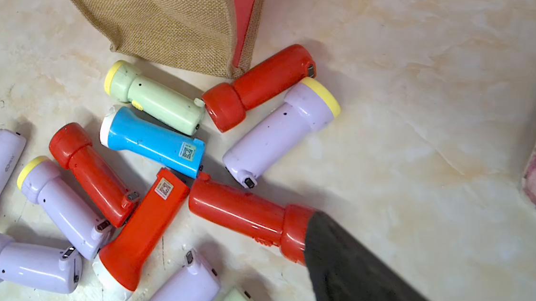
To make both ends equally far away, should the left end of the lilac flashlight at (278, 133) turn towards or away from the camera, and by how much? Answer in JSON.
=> {"turn": "away", "degrees": 6}
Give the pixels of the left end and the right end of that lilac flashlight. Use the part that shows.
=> (231, 175) and (327, 89)
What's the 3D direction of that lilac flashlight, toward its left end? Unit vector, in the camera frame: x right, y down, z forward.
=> (-0.76, 0.65, -0.05)
